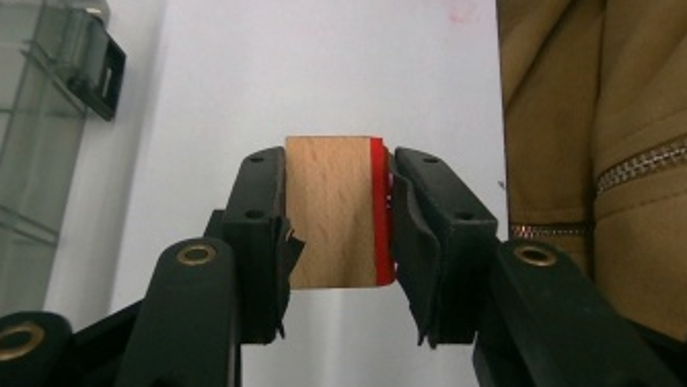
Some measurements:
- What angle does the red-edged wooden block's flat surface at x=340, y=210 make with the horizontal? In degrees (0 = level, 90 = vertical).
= 6°.
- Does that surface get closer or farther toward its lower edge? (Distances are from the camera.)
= Closer.
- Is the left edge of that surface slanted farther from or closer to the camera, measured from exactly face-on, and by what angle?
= Closer to the camera by 6°.
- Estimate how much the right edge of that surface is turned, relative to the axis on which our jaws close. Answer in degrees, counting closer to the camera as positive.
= -2
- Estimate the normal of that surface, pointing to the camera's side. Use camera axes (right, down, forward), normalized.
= x=0.11, y=-0.20, z=-0.97
